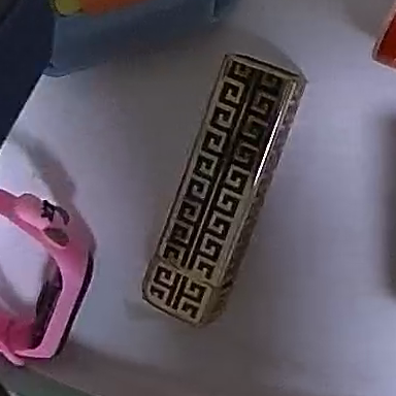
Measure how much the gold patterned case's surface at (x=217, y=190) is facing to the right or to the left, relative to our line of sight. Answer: 22 deg left
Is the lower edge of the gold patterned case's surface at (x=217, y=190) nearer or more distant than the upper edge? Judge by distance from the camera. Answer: More distant
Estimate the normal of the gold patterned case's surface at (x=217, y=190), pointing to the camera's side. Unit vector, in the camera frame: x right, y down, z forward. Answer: [-0.39, 0.18, -0.90]
